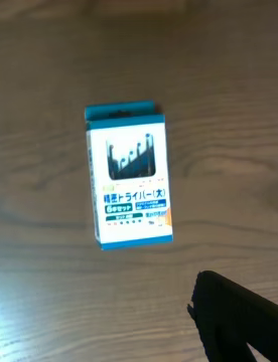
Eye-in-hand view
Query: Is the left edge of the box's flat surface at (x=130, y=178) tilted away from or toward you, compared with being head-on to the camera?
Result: Toward me.
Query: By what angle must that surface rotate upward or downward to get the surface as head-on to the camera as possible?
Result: Turn it upward by 3°.
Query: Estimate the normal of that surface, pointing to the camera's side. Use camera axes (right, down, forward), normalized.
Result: x=0.34, y=0.06, z=-0.94
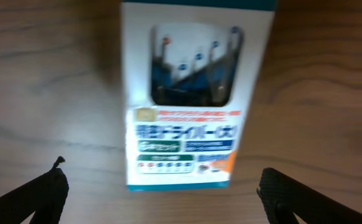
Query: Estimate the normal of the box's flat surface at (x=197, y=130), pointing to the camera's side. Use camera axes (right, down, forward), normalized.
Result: x=0.17, y=0.43, z=-0.89
